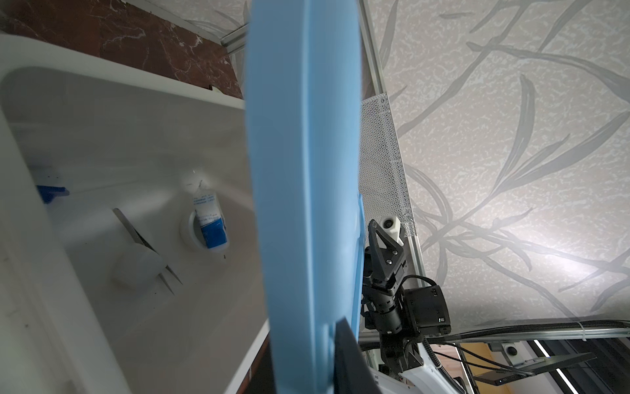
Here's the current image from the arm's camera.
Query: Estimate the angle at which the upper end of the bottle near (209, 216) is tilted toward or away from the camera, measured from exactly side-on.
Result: 5 deg toward
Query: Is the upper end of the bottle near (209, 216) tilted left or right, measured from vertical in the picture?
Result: left
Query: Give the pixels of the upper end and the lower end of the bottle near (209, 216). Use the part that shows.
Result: (199, 181) and (219, 251)
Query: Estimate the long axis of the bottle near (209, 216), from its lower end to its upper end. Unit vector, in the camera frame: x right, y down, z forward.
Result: (-0.23, -0.96, -0.13)
